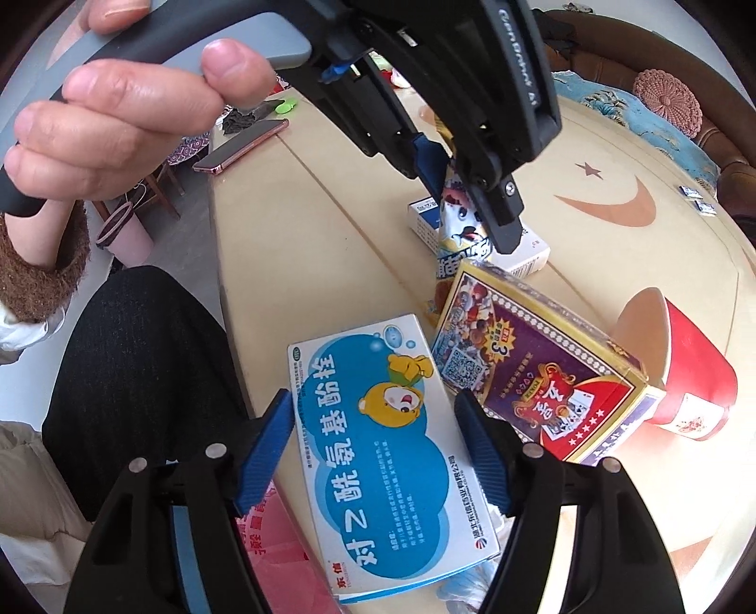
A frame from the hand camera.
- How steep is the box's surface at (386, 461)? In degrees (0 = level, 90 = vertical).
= 7 degrees
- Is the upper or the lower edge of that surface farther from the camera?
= Upper
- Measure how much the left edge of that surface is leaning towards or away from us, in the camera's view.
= 4 degrees away
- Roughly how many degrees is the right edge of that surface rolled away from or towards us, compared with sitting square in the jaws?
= 7 degrees towards
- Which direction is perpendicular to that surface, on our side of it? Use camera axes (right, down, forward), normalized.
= [-0.10, -0.65, -0.76]
